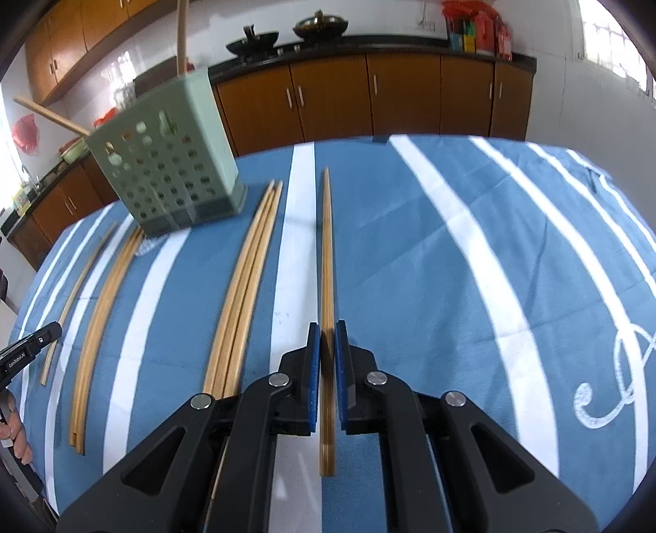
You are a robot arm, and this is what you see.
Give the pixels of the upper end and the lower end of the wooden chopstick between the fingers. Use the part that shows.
x=327, y=168 and x=327, y=476
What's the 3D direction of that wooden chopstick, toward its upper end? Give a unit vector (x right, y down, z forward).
(0.00, -0.75, 0.66)
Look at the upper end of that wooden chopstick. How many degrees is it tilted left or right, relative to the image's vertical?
0 degrees
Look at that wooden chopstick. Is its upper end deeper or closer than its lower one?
Deeper
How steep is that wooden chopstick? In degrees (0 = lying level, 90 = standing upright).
1 degree
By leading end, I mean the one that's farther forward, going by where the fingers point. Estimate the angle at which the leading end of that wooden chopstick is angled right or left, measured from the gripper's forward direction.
0 degrees
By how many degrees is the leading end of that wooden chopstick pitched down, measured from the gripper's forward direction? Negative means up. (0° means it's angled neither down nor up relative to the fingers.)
-33
